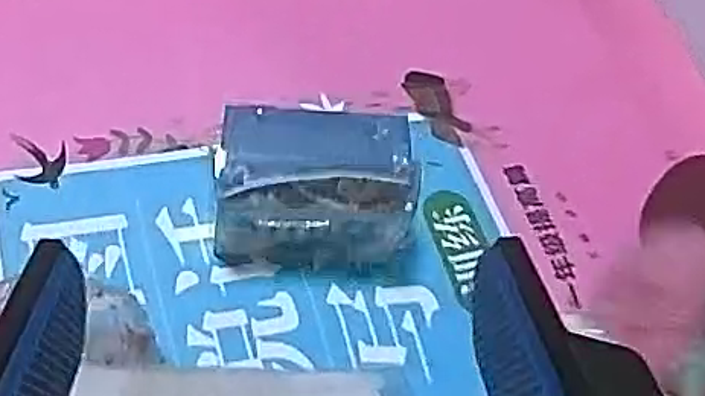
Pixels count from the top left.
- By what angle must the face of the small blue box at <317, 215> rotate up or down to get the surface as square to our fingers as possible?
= Turn it 19° up.
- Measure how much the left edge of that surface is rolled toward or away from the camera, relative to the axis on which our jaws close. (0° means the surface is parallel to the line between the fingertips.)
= 1° toward the camera.
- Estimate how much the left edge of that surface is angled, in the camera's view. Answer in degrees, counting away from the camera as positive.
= -5
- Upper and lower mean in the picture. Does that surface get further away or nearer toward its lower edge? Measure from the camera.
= Further away.
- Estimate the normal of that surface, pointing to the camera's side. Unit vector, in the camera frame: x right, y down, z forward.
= (0.09, 0.70, -0.71)
